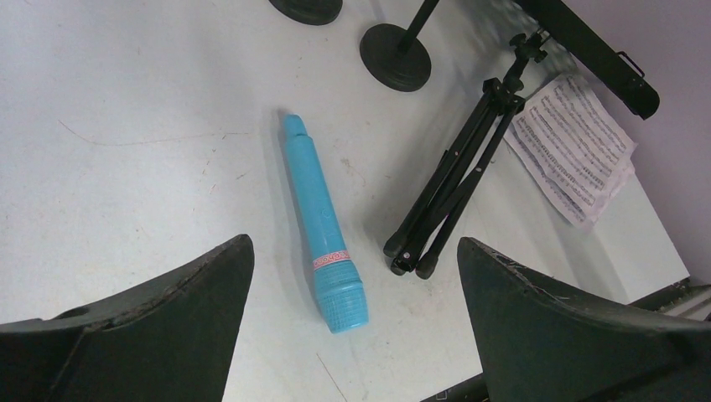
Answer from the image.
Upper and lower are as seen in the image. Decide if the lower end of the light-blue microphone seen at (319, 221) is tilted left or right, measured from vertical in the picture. Right.
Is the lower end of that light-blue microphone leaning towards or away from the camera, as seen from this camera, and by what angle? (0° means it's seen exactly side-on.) Towards by 21 degrees.
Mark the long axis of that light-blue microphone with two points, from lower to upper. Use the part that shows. (351, 329) and (289, 114)
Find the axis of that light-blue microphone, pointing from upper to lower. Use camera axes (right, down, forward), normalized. (0.30, 0.89, -0.35)
